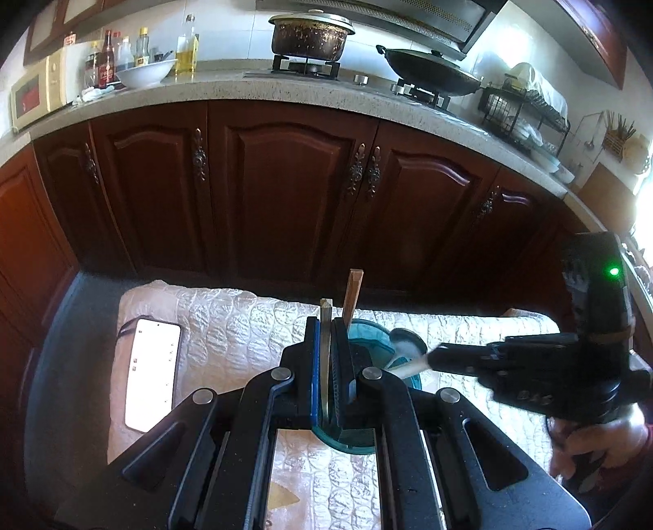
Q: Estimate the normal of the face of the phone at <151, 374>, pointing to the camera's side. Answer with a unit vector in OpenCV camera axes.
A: x=0.22, y=-0.51, z=-0.83
